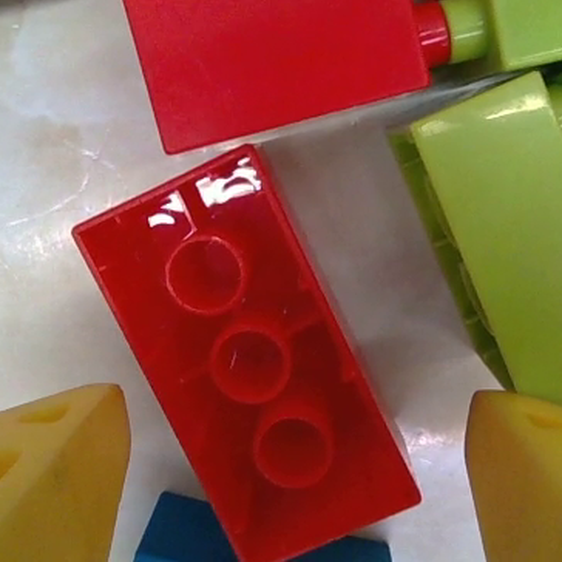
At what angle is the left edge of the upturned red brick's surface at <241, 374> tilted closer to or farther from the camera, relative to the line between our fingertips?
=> closer by 1 degree
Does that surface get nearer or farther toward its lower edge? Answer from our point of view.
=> farther
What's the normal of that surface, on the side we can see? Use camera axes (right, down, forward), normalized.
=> [-0.01, 0.22, -0.98]
